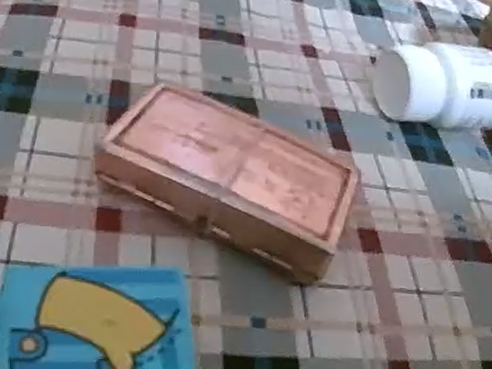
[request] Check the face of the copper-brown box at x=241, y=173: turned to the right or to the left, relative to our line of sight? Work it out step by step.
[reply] Normal (right, down, forward): [0.25, -0.69, -0.68]
Result: Right.
